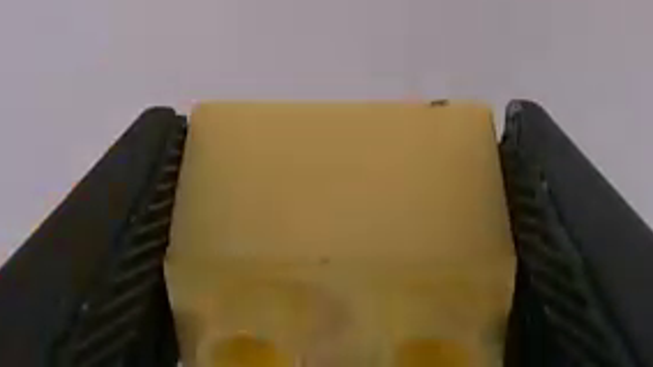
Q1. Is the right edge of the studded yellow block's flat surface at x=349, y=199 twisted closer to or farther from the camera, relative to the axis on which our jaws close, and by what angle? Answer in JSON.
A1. {"direction": "farther", "degrees": 1}

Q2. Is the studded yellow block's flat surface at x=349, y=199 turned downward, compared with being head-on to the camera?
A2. No.

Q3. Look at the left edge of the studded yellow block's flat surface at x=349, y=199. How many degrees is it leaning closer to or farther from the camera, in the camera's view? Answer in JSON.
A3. {"direction": "closer", "degrees": 1}

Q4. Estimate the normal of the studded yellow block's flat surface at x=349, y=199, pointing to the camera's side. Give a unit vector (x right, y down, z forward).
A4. [-0.01, -0.60, -0.80]

